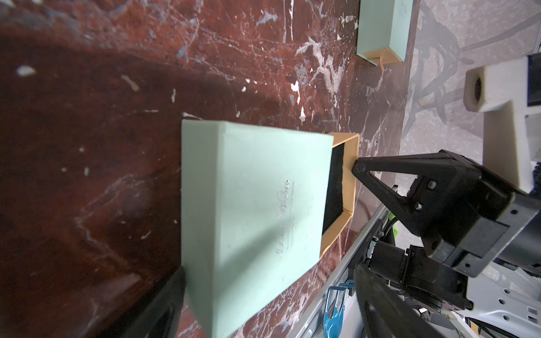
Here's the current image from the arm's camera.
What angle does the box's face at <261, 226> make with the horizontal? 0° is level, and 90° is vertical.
2 deg.
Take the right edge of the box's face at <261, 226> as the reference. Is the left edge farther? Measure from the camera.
No.
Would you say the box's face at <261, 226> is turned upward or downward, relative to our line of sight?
Down.
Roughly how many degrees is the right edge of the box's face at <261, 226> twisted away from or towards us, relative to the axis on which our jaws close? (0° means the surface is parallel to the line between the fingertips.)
45 deg away.
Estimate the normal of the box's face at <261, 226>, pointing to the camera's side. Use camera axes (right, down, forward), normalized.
[0.71, 0.17, -0.68]
